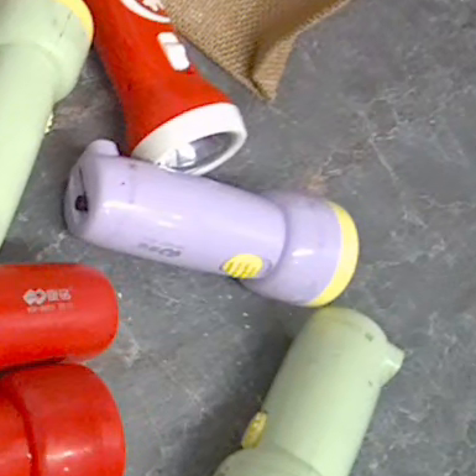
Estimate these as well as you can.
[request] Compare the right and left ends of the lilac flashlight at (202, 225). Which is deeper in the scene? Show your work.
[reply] Ends: left (66, 190); right (355, 264)
Axis, right to left (right, down, forward): [-0.79, -0.19, -0.59]
Result: Right.
